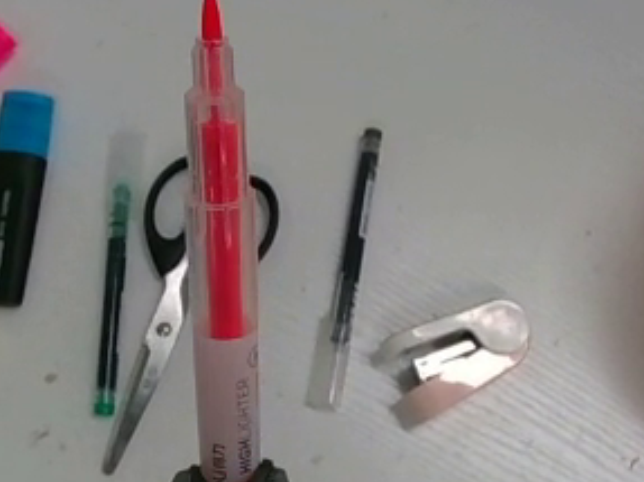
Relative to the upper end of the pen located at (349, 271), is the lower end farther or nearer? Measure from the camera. nearer
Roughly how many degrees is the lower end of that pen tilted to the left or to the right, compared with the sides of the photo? 10° to the left
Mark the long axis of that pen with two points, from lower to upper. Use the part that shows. (324, 409) and (374, 128)
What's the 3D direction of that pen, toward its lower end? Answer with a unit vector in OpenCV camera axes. (-0.17, 0.93, -0.33)
